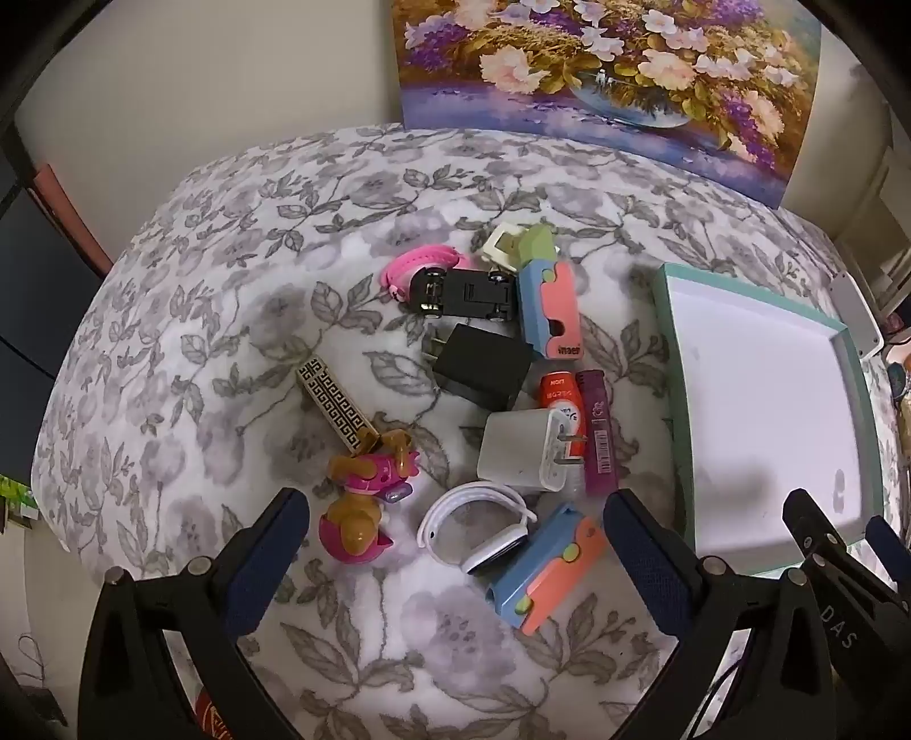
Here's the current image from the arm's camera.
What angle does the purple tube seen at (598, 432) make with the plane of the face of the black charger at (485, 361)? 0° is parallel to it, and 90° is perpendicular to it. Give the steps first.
Ends: lower (602, 496); upper (591, 369)
Axis, upper to lower (right, down, forward): x=-0.05, y=0.89, z=-0.45
Other normal: x=-0.16, y=-0.46, z=-0.87
Result: 0 degrees
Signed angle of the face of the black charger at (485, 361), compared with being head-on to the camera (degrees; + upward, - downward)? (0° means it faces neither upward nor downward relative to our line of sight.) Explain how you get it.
Normal (right, down, forward): x=-0.16, y=-0.46, z=-0.87
Result: 29
